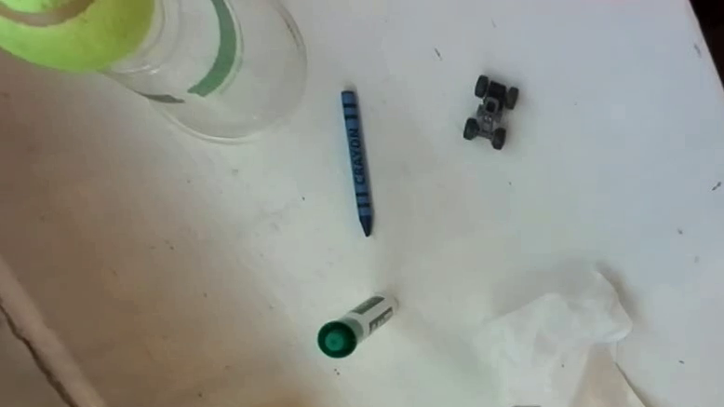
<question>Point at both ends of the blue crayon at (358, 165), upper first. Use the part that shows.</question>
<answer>(348, 90) and (368, 236)</answer>
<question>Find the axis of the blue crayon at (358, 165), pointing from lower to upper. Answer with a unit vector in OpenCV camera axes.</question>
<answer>x=-0.10, y=-0.99, z=0.04</answer>
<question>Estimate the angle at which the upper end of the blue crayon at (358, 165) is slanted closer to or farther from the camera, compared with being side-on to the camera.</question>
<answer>5° farther from the camera</answer>
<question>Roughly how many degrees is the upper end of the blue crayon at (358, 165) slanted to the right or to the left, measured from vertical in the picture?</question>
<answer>8° to the left</answer>
